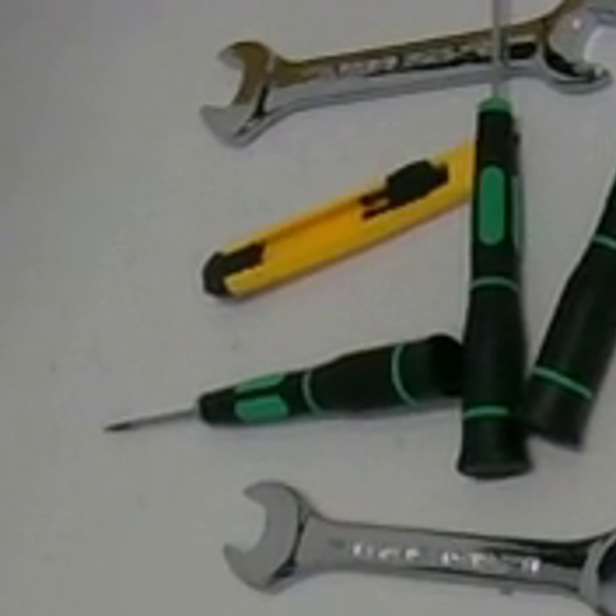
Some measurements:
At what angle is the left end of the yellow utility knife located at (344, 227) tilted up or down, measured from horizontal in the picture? down by 24°
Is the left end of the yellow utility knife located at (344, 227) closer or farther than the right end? farther
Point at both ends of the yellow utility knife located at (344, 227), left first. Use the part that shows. (206, 289) and (482, 165)
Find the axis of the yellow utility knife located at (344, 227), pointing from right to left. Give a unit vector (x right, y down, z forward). [-0.75, 0.32, 0.57]
